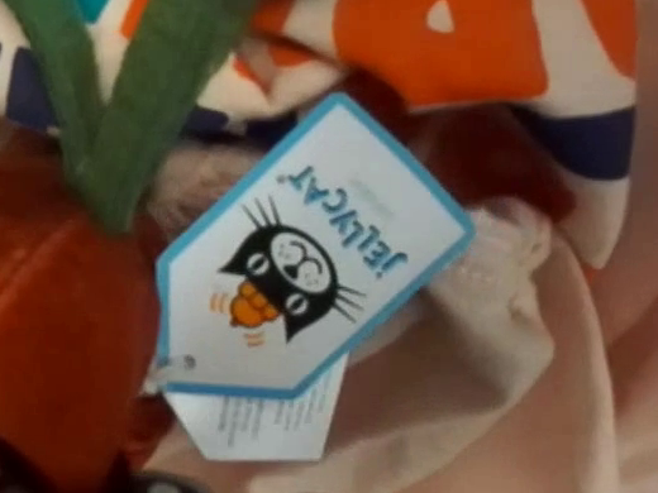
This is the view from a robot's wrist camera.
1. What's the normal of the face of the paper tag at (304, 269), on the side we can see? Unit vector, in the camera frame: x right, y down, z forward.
x=0.30, y=0.24, z=-0.93
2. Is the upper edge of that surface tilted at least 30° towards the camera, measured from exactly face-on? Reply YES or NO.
NO
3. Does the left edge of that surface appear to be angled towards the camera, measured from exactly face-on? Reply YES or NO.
YES
